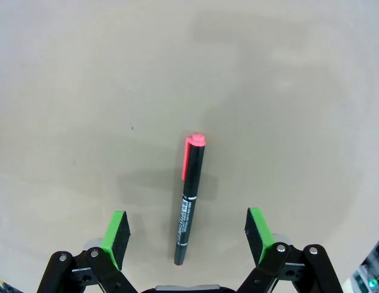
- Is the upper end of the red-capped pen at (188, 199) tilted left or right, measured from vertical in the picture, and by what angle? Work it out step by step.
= Ends: upper (197, 134); lower (178, 265)
Result: 8 deg right.
